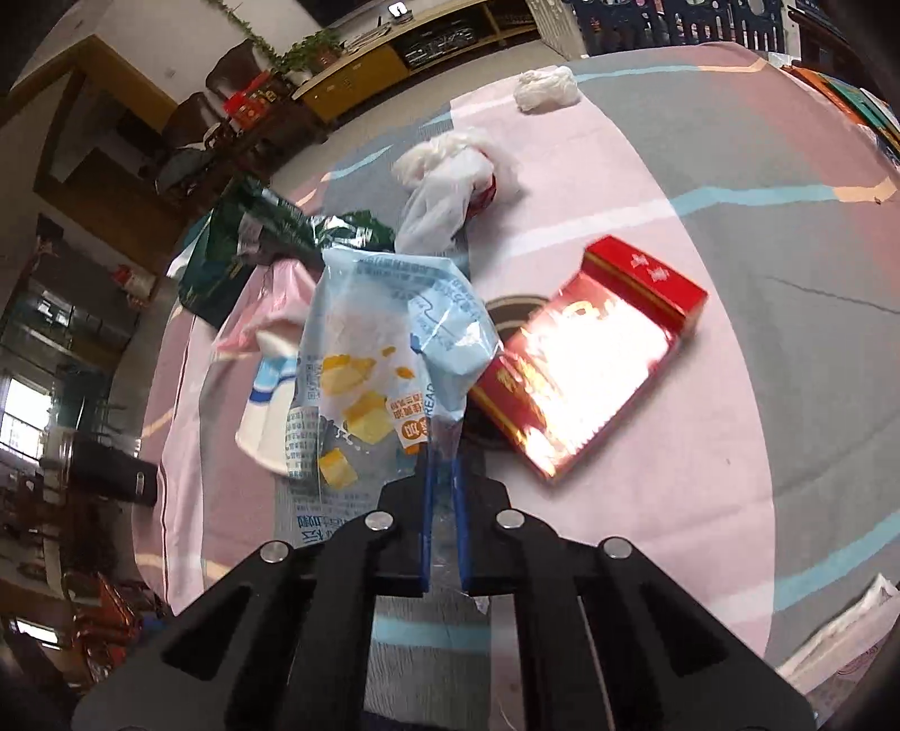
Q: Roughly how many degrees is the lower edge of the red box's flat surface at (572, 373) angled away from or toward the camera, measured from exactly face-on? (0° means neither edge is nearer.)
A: toward by 20°
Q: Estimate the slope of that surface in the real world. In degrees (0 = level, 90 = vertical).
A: 1°
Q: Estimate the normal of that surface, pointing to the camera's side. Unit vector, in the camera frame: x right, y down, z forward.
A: [-0.40, -0.36, -0.84]
